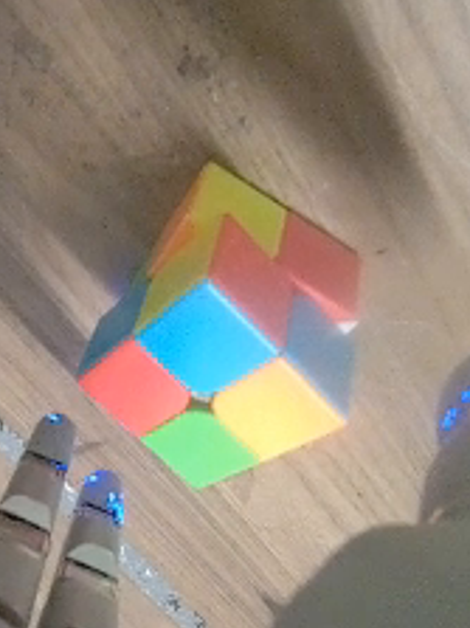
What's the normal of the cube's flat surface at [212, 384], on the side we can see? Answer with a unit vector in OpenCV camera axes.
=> (-0.14, 0.60, -0.79)
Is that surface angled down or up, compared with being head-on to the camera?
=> Down
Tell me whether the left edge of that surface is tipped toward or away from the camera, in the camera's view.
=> Away from the camera
